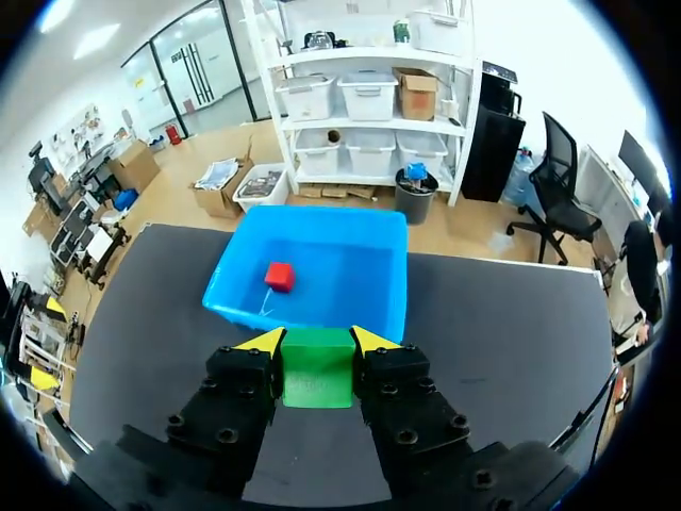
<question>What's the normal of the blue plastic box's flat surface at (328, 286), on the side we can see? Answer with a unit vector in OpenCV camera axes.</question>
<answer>[-0.09, -0.57, -0.82]</answer>
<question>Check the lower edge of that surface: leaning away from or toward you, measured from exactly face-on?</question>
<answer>toward</answer>
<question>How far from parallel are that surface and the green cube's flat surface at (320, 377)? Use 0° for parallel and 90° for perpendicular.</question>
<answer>27°</answer>
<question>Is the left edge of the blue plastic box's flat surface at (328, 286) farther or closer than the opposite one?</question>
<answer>farther</answer>
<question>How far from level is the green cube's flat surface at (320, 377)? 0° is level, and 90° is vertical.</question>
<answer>28°</answer>
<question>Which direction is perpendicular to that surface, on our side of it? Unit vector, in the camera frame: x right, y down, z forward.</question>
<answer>[0.09, -0.17, -0.98]</answer>
